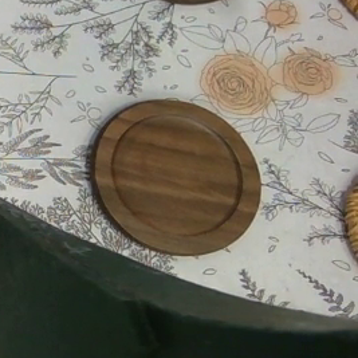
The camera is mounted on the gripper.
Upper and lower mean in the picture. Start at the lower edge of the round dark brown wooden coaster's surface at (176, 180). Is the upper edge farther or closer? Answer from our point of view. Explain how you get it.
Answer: Normal (right, down, forward): x=0.45, y=-0.18, z=-0.87
Result: farther
